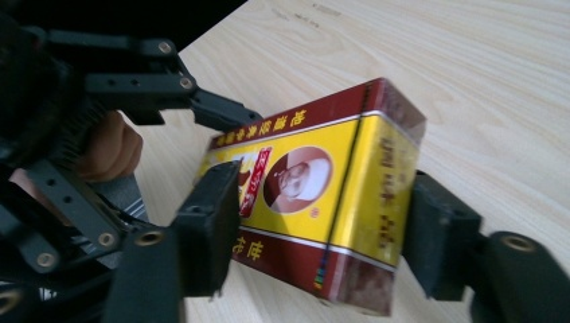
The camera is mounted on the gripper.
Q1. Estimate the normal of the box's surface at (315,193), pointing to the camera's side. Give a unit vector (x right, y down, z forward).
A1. (-0.69, -0.34, -0.63)

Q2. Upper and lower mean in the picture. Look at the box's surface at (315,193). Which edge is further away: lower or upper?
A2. the upper edge

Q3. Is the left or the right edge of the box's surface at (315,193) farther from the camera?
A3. the left edge

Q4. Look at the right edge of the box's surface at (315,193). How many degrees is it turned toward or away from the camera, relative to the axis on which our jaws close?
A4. 44° toward the camera

